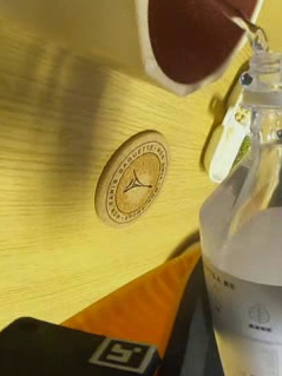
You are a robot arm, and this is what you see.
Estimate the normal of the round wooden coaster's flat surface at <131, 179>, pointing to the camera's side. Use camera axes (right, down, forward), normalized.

x=0.77, y=0.35, z=-0.53

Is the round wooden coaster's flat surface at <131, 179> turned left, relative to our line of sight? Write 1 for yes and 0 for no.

0

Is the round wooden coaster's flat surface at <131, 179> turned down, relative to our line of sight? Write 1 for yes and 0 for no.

1

